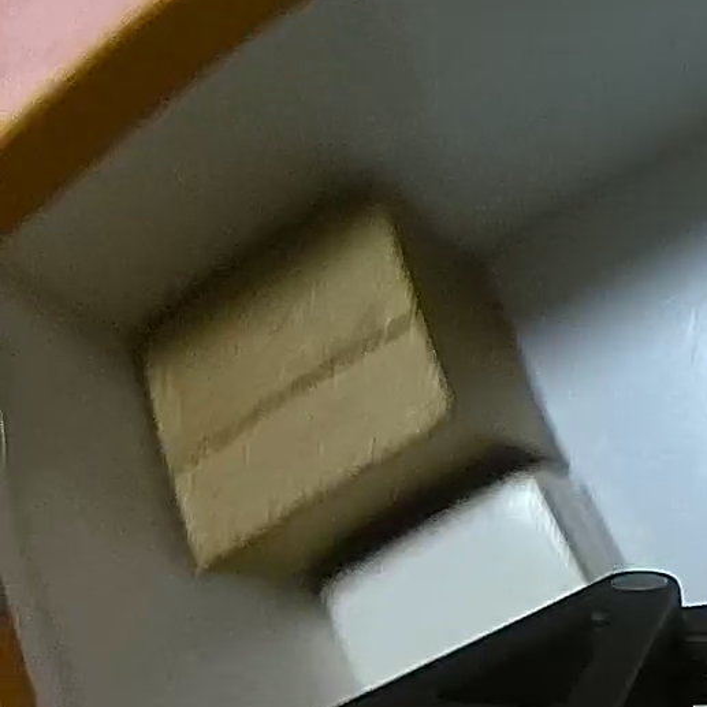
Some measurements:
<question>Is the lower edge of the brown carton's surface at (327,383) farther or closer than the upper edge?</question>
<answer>Closer.</answer>
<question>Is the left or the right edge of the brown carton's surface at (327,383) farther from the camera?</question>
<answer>Left.</answer>
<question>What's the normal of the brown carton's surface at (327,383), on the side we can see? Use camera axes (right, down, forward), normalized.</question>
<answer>(-0.50, -0.19, -0.84)</answer>
